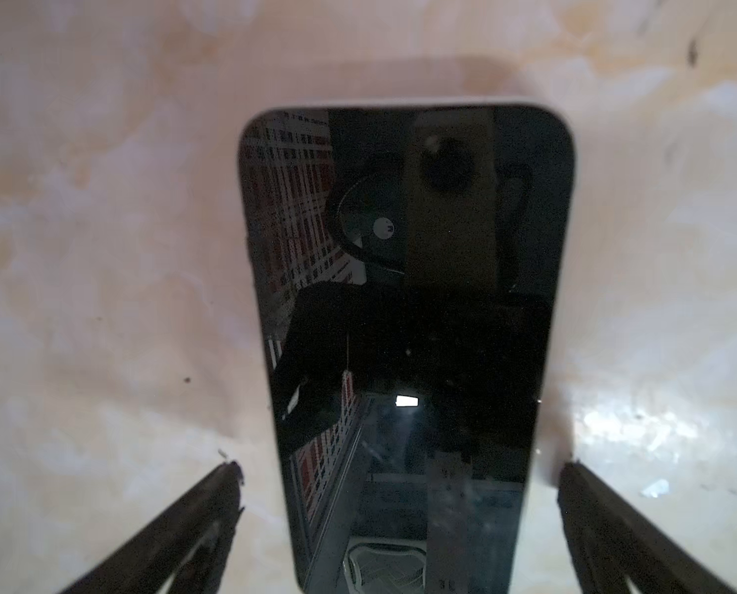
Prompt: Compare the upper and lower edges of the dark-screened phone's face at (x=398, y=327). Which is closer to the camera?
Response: upper

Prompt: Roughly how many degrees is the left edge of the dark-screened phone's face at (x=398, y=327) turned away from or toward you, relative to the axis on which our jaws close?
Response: 7° away

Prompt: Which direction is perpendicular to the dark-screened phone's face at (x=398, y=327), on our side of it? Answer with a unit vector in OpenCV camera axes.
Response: x=-0.19, y=0.32, z=-0.93

